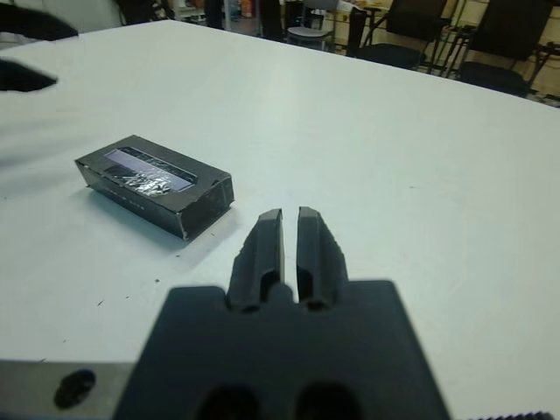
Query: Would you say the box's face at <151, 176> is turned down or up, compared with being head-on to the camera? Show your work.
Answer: Normal (right, down, forward): x=0.00, y=-0.72, z=-0.70
Result: up
